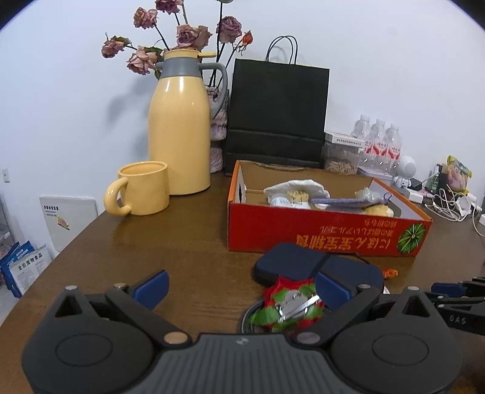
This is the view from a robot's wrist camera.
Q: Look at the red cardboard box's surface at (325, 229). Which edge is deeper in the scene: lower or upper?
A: lower
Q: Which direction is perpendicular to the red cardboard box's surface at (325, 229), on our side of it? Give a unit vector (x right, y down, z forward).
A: (-0.03, 0.43, -0.90)
